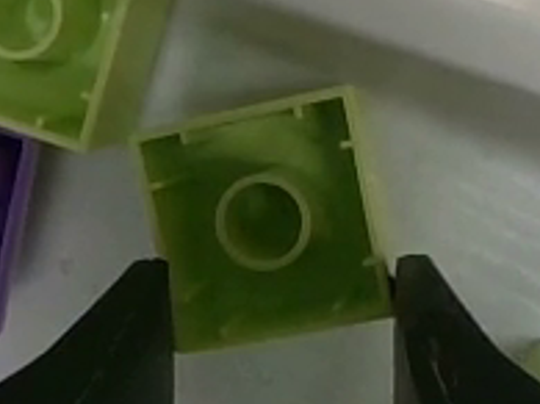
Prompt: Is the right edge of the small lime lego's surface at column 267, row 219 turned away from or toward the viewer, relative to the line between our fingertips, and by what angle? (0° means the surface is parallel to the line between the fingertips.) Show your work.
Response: Normal (right, down, forward): (-0.16, -0.01, -0.99)
Line between the fingertips: (1.00, -0.01, -0.06)
Result: 6° toward

